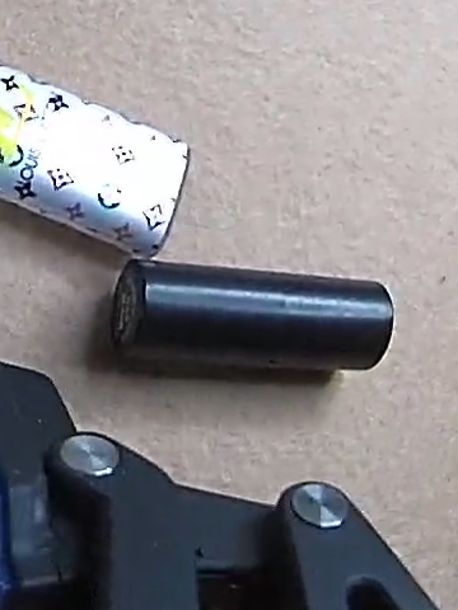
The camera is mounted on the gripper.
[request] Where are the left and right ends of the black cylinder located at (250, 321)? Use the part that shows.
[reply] (105, 304) and (393, 332)
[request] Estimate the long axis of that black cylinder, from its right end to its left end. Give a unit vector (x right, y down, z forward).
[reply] x=-0.89, y=-0.12, z=-0.44
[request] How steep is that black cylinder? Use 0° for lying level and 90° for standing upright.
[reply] 0°
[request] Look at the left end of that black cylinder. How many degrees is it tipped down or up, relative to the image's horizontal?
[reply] up by 6°
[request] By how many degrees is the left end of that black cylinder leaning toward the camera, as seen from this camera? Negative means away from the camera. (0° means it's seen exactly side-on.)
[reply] 29
